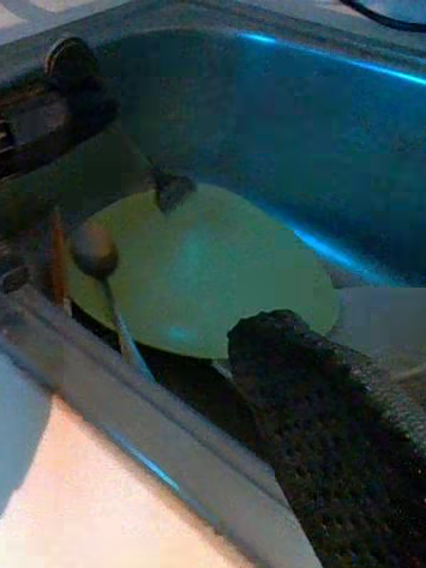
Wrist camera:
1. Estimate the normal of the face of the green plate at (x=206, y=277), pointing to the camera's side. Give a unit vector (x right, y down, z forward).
x=0.23, y=-0.66, z=-0.71
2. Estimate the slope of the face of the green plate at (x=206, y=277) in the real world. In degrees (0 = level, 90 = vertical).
2 degrees.
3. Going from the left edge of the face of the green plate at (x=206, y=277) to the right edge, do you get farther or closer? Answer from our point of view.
Farther.
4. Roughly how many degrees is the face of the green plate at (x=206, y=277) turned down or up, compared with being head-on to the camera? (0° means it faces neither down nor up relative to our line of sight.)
44 degrees up.
